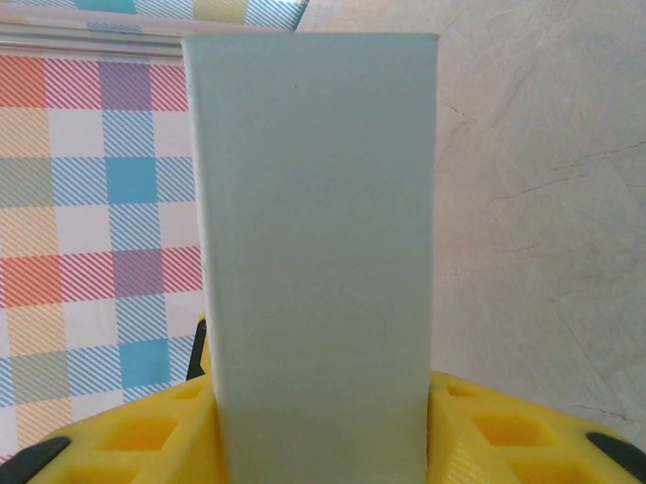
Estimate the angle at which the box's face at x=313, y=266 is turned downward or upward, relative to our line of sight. Downward by 14°
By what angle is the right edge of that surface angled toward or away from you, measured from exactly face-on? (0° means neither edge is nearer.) Away from me by 1°
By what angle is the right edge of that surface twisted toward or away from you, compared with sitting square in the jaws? Away from me by 2°
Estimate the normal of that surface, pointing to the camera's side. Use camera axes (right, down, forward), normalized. [0.03, 0.18, -0.98]
